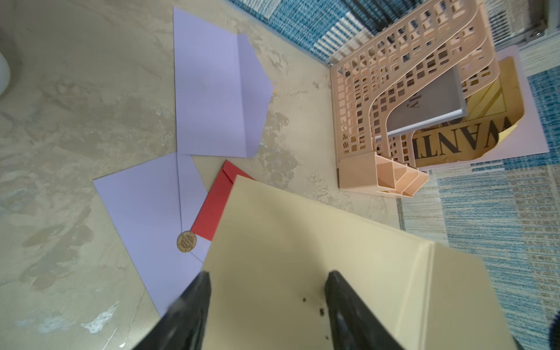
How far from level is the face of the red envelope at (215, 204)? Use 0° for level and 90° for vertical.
2°
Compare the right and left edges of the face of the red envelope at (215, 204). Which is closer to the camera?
left
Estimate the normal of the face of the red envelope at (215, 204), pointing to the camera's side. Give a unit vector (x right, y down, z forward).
(0.60, -0.16, -0.79)
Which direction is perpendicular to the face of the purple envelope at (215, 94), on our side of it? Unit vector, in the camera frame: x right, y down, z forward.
(0.62, -0.15, -0.77)
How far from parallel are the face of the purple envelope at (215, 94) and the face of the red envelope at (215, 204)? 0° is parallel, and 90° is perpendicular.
2°
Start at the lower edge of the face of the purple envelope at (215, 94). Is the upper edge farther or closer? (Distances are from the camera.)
farther
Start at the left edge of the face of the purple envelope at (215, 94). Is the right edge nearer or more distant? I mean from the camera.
more distant
